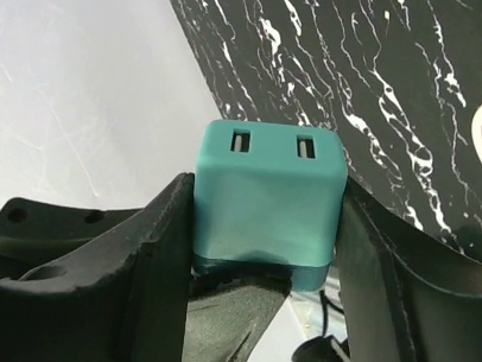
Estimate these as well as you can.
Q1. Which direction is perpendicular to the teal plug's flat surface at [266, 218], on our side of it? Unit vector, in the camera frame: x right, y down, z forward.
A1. (-0.04, 0.50, -0.87)

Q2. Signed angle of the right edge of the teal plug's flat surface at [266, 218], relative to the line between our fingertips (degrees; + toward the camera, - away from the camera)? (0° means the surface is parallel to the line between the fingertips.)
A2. -1

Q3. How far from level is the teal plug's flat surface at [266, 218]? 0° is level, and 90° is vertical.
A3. 56°

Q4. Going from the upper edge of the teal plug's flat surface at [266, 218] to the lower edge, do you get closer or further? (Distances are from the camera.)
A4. further

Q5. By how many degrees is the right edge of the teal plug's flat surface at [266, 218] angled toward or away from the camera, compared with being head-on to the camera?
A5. 0°

